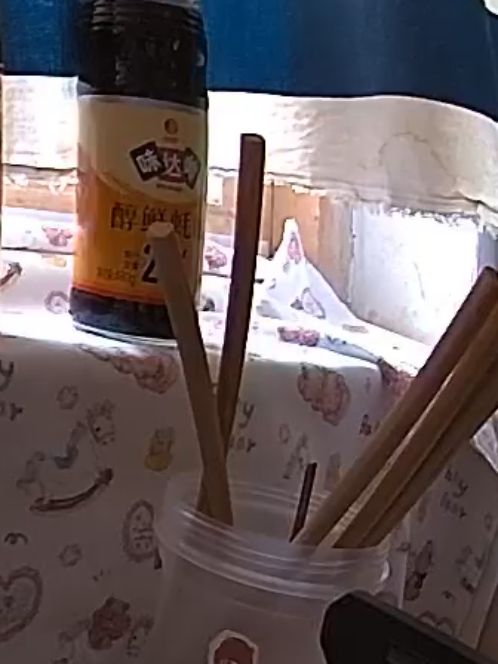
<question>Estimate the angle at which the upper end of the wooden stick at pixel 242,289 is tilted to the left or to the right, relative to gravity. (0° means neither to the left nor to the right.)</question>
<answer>Right by 2°.</answer>
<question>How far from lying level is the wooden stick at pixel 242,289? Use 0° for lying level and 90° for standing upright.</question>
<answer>66°.</answer>
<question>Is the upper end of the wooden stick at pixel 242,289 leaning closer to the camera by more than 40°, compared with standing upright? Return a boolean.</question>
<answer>False</answer>
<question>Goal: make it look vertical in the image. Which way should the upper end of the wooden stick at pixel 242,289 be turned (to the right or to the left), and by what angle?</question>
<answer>Turn it left by 6°.</answer>
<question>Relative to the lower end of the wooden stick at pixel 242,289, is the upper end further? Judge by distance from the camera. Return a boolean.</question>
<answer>False</answer>
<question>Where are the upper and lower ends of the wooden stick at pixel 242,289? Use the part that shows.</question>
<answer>251,132 and 219,446</answer>
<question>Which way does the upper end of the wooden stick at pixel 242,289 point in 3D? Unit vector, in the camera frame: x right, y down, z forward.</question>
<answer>[0.15, -0.87, -0.47]</answer>
